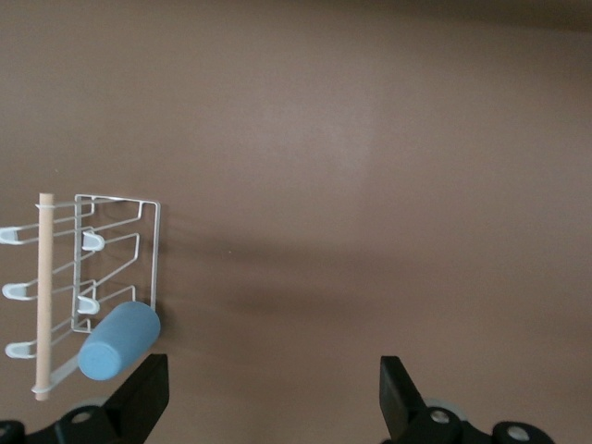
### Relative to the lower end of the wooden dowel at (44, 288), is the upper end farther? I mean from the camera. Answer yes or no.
no

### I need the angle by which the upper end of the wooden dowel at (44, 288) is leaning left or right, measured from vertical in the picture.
right by 1 degree

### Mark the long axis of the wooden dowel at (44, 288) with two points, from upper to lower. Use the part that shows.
(46, 193) and (42, 390)

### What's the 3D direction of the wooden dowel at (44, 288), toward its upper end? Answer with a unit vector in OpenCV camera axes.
x=0.12, y=-0.98, z=-0.13

